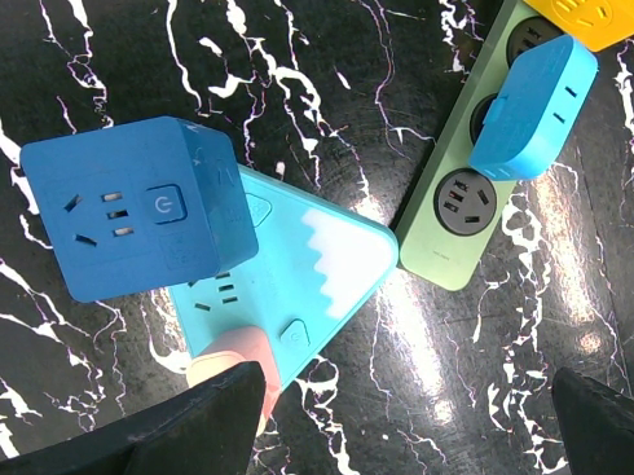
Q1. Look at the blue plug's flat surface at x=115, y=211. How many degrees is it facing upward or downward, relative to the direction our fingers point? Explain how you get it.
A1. Normal (right, down, forward): (-0.12, 0.11, -0.99)
Fingers: (0.14, -0.66, 0.74)
Result: upward by 35 deg

